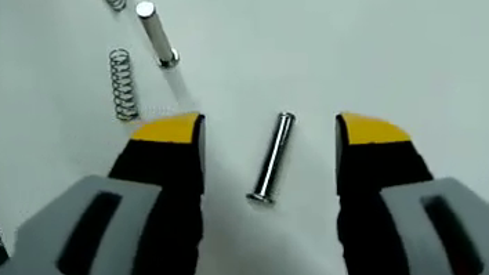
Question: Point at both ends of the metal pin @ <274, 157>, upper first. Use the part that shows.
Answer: <287, 112> and <259, 202>

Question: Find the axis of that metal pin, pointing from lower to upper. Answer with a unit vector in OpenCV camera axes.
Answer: x=0.32, y=-0.89, z=0.32

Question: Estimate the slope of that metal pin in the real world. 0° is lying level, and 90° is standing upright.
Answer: 6 degrees.

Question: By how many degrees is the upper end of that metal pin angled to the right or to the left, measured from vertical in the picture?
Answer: To the right by 18 degrees.

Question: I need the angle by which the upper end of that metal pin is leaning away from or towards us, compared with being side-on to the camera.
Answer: Away from us by 17 degrees.

